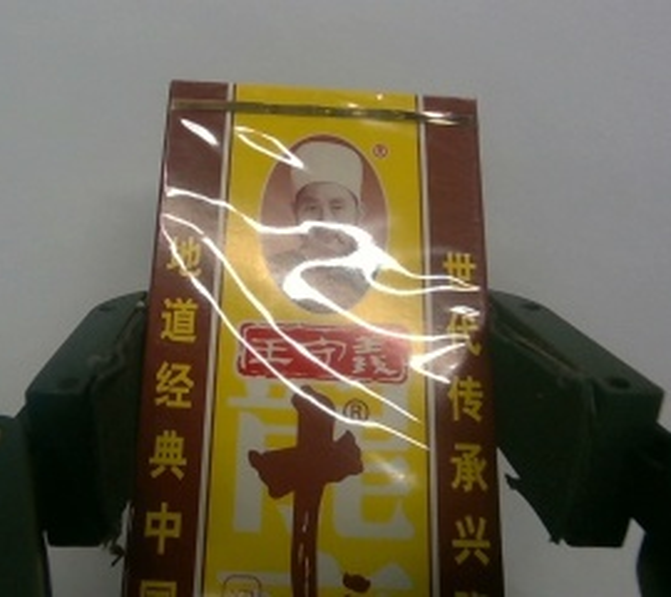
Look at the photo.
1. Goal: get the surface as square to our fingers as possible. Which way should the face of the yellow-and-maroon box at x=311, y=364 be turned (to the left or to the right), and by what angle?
turn it left by 1 deg
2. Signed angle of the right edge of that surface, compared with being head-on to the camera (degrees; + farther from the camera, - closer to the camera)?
6
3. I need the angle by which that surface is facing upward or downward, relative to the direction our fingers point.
up by 32 deg
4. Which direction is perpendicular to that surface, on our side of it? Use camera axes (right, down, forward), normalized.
x=0.14, y=-0.23, z=-0.96
